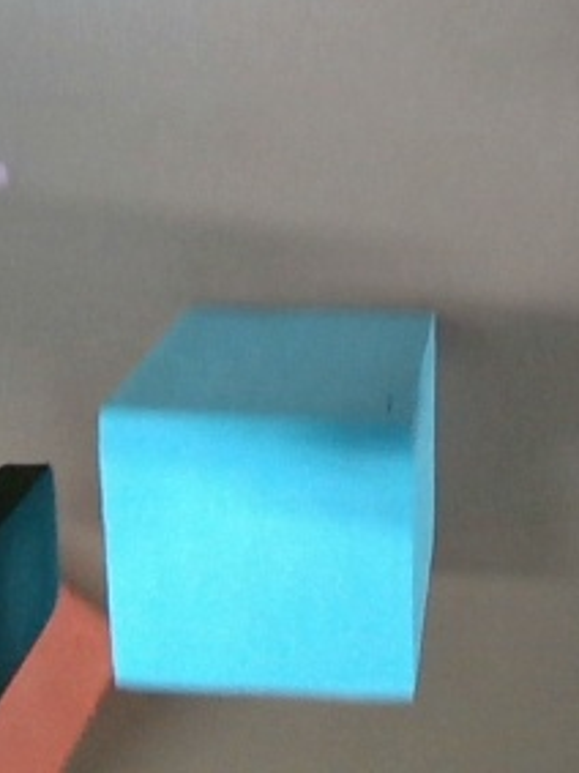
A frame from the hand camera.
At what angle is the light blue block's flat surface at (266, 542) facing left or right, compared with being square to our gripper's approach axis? 4° left
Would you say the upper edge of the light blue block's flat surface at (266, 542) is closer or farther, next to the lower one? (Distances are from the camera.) Closer
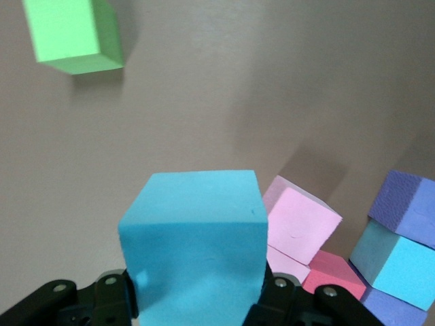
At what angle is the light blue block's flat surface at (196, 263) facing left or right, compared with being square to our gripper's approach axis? 2° left
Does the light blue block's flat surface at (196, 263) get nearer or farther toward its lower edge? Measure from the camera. Farther
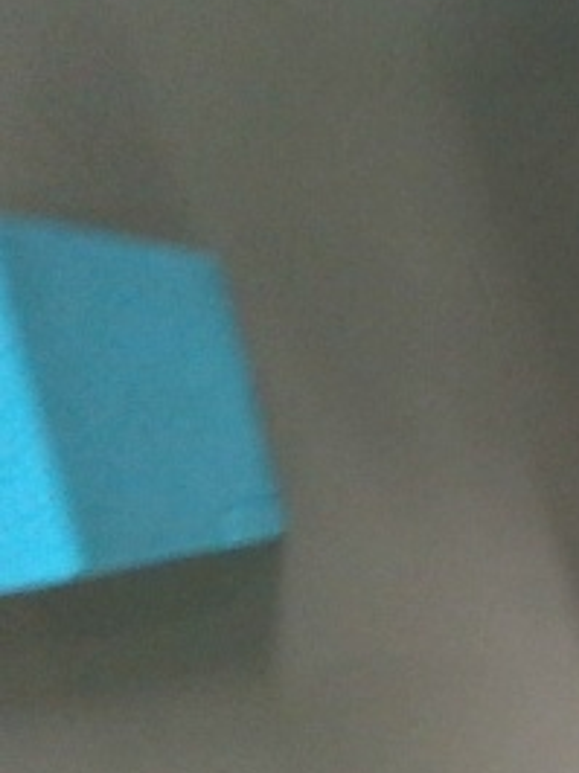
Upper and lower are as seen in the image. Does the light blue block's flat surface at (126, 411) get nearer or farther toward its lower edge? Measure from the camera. Nearer
